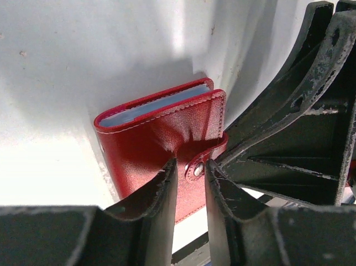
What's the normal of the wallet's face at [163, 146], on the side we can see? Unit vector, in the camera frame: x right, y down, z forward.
(0.50, 0.50, -0.70)
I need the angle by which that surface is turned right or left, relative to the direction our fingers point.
34° right
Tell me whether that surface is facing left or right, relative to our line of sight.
Right
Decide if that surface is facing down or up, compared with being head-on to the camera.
Down
